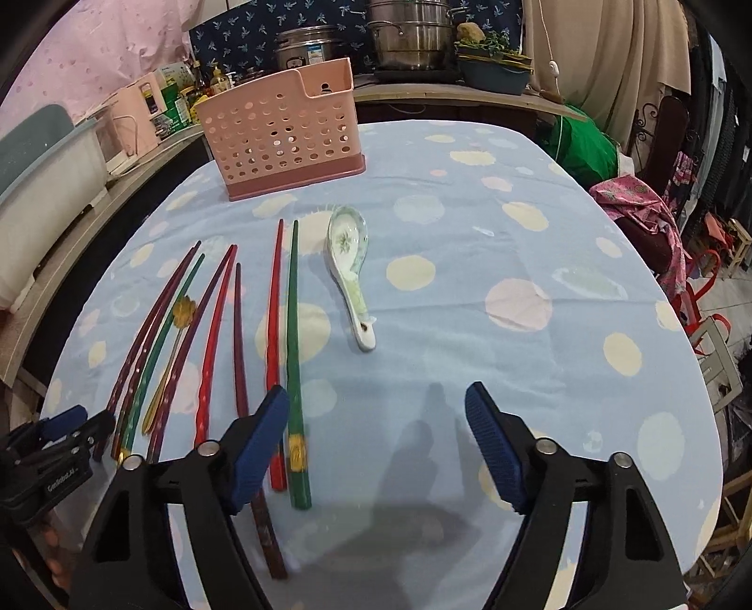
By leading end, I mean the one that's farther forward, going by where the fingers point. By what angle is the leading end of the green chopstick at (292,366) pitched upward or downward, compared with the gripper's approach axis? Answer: 35° upward
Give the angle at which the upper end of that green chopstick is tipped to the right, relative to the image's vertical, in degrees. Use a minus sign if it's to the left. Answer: -1
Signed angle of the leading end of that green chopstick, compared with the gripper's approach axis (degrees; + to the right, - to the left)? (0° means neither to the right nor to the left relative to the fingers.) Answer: -13
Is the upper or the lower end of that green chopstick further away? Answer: the upper end
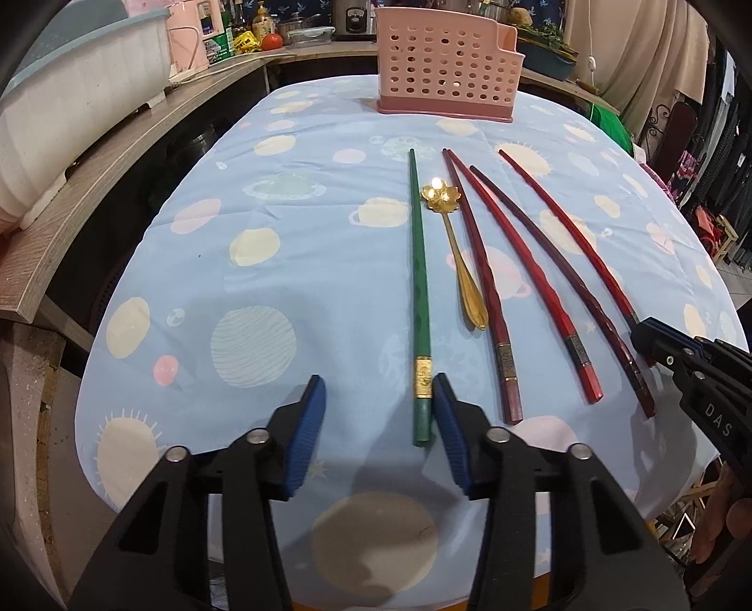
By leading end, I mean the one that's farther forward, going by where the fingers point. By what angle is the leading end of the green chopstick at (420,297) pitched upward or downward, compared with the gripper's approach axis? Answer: 41° upward
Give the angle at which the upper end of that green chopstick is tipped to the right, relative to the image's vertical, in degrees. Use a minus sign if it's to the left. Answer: -2
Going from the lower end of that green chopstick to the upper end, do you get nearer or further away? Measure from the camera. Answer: further away
